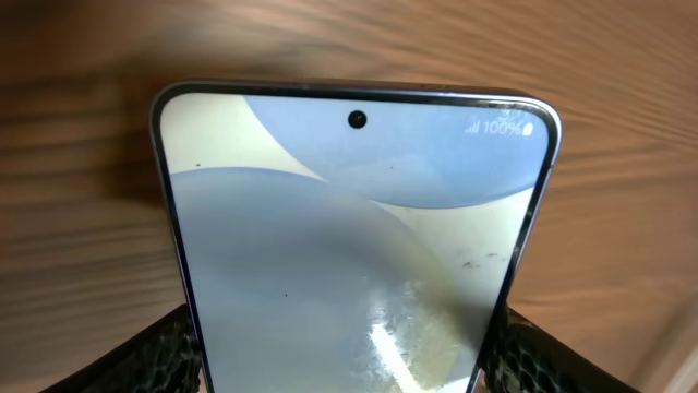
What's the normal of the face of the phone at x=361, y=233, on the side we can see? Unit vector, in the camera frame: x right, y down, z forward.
x=0.01, y=0.44, z=-0.90
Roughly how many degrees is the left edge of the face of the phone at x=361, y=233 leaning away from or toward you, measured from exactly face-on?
toward by 2°
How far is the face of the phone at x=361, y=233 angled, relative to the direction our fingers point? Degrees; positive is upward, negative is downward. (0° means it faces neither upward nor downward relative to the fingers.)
0
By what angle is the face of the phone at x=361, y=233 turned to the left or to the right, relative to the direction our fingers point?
right by 1°
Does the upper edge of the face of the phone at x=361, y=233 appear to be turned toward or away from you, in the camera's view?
toward
